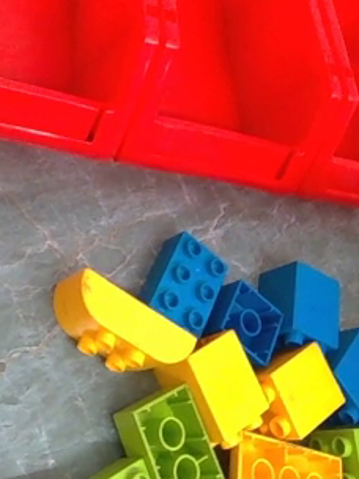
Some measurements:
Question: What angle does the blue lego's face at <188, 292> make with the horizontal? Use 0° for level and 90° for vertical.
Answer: 3 degrees

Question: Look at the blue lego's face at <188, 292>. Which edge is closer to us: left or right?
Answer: Left

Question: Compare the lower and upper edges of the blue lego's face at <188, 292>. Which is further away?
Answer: Upper

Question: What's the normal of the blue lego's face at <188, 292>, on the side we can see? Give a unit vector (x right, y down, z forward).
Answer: [0.53, -0.31, -0.79]

